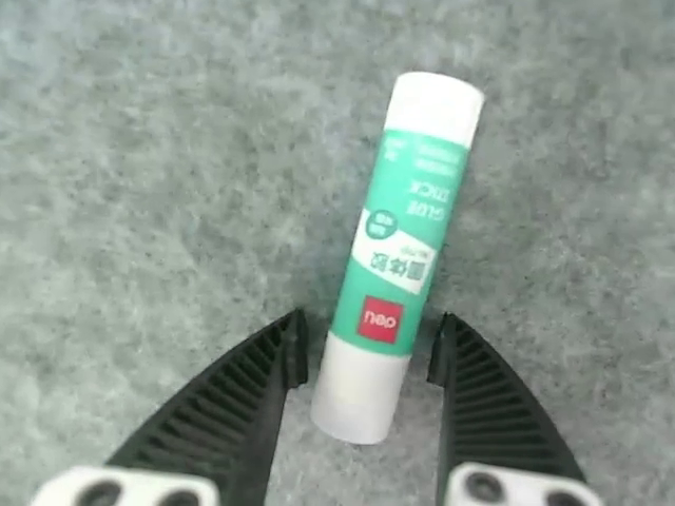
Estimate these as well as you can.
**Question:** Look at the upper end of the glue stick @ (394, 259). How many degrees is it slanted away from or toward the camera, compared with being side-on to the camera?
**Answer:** 7° toward

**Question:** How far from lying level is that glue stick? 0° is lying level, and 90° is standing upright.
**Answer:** 2°

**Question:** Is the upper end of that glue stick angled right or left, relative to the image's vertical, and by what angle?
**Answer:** 16° right

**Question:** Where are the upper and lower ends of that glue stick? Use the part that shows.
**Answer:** (446, 76) and (343, 441)

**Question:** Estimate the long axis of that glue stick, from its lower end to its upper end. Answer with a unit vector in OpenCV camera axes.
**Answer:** x=0.26, y=-0.96, z=-0.13

